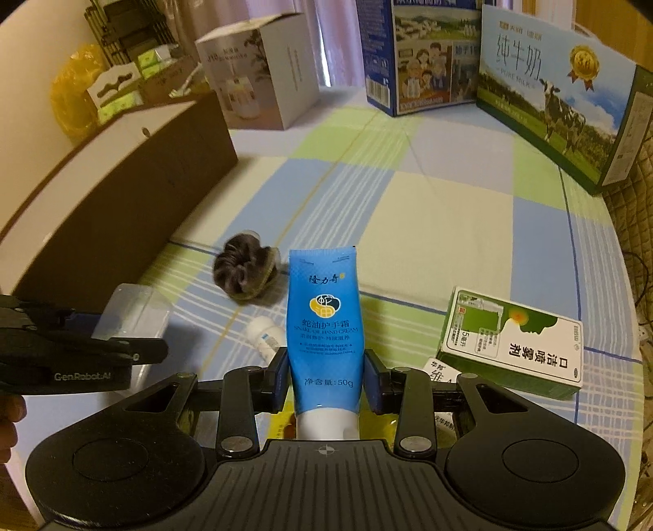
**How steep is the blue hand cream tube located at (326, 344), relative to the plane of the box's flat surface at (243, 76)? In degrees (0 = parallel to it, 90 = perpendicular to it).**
63 degrees

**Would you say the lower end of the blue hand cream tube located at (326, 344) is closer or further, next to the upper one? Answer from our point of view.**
closer

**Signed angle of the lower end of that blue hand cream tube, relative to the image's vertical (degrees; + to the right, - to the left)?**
2

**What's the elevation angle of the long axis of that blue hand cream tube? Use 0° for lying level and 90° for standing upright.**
4 degrees

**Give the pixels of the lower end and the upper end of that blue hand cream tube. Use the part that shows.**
(329, 440) and (322, 248)

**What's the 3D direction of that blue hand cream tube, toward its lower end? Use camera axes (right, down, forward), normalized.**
(0.03, 0.74, -0.67)

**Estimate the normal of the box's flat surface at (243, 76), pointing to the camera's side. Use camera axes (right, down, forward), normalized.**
(-0.41, 0.75, -0.51)

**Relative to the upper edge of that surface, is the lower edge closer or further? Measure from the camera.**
further

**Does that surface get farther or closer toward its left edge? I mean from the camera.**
farther

